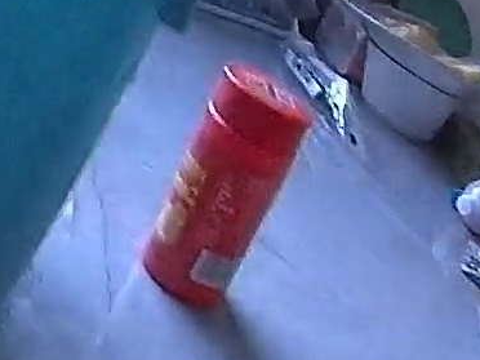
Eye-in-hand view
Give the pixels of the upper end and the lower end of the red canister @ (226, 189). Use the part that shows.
(275, 78) and (171, 298)
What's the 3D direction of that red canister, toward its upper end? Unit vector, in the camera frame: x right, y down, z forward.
x=0.46, y=-0.85, z=-0.27
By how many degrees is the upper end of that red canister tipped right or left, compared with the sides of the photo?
25° right
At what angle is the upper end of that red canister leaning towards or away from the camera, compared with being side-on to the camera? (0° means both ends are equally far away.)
17° towards the camera
